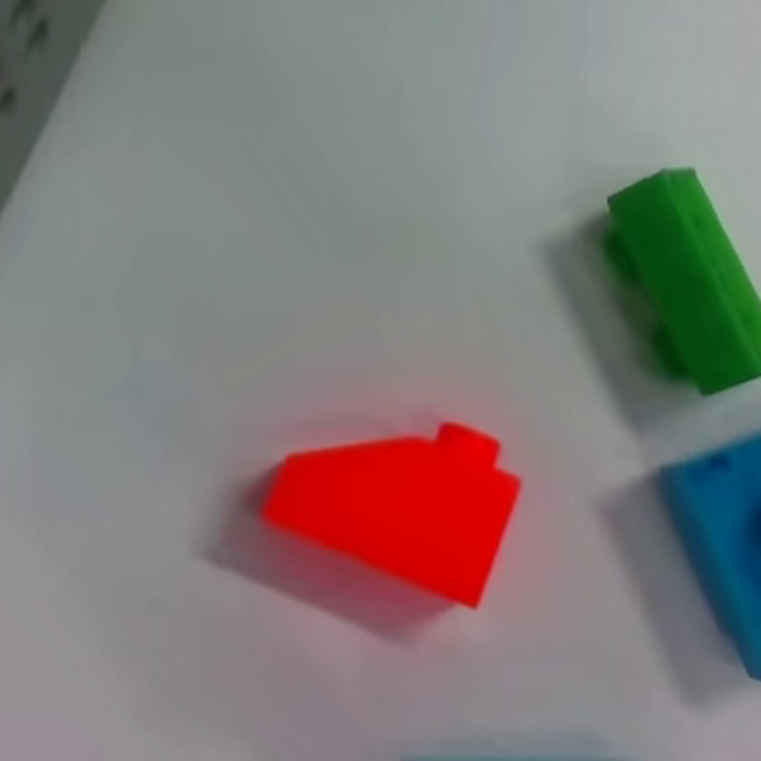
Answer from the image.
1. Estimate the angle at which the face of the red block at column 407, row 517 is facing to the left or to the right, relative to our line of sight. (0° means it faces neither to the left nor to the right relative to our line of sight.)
Right by 8 degrees.
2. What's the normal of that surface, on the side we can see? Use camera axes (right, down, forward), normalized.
[0.12, -0.09, -0.99]
